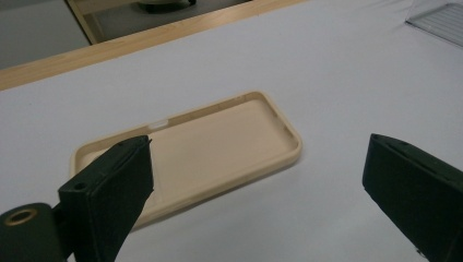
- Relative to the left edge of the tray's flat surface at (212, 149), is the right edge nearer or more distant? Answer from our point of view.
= nearer
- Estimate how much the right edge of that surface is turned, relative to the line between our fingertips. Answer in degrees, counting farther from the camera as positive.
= -4
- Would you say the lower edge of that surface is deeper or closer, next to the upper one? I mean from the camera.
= closer
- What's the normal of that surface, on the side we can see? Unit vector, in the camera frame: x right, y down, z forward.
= (-0.07, -0.64, -0.76)
